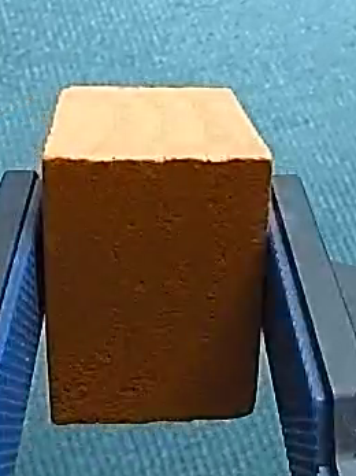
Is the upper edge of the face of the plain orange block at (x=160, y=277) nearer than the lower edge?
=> yes
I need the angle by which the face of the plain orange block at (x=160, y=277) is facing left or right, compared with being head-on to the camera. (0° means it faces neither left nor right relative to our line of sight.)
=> 2 degrees right
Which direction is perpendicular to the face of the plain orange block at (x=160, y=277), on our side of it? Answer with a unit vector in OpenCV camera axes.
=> [0.06, 0.39, -0.92]
